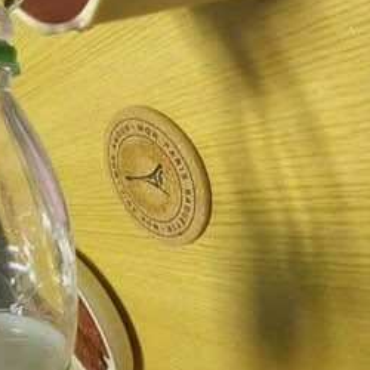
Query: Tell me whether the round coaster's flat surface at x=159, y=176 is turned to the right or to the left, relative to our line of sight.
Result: left
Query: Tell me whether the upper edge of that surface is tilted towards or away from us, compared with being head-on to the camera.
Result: towards
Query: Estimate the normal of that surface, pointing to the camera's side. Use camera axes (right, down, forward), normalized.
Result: (-0.75, 0.33, -0.57)
